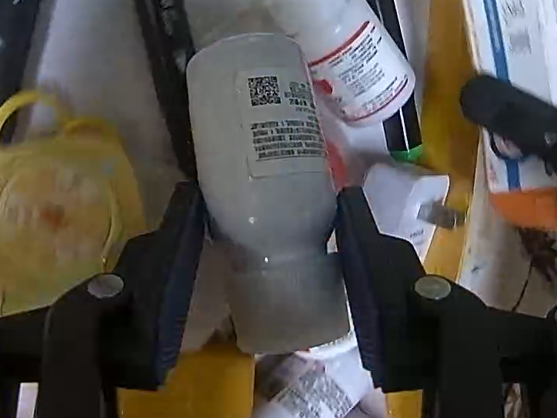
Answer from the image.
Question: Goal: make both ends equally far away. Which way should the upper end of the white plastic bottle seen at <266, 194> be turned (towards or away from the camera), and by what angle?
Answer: turn it away from the camera by 2°

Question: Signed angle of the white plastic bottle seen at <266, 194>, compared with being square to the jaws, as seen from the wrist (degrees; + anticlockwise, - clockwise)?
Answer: 10

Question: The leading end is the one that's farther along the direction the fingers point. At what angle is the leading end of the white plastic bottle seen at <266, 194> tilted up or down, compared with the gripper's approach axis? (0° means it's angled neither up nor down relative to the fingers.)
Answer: up by 61°

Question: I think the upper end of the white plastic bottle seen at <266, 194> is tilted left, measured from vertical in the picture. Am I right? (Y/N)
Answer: Y

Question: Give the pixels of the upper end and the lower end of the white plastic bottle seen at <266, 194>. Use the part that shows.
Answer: <242, 35> and <291, 351>

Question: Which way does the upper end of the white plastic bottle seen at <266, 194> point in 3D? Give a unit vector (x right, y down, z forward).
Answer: (-0.15, -0.99, -0.06)

